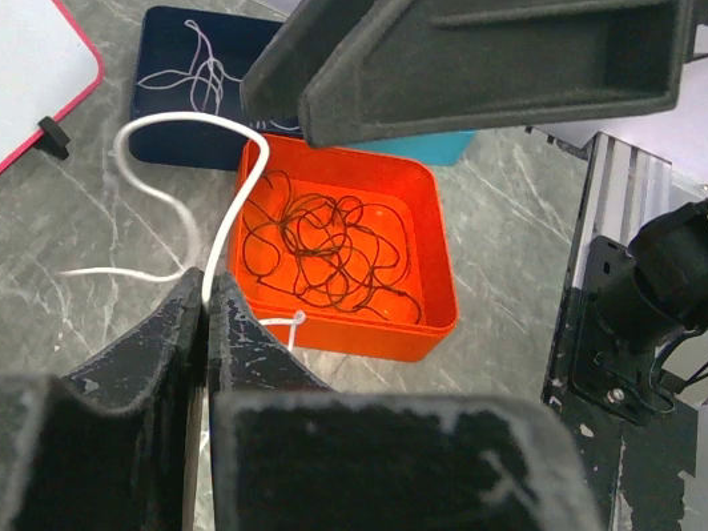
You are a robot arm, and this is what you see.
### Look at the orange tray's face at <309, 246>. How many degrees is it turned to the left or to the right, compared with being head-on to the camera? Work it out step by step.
Normal (right, down, forward): (0.32, -0.53, -0.78)
Result: 19° to the right

